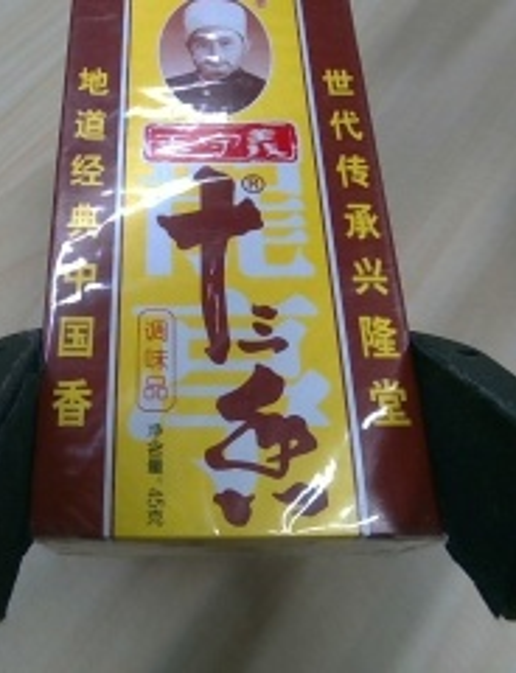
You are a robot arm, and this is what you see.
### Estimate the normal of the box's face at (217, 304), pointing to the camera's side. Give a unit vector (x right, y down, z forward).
(0.12, -0.38, -0.92)

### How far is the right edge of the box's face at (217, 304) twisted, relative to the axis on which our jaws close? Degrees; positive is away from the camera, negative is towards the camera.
-1

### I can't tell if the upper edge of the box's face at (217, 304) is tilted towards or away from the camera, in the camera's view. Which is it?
Away

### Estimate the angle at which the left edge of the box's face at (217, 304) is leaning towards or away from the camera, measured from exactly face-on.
Towards by 4 deg

